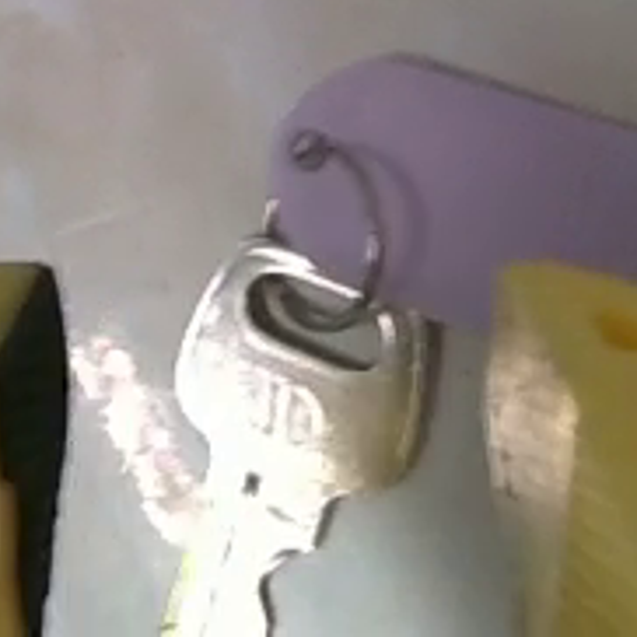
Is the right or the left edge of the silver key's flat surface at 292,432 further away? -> Left.
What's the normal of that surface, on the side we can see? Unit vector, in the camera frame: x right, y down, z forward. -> x=-0.34, y=0.03, z=-0.94
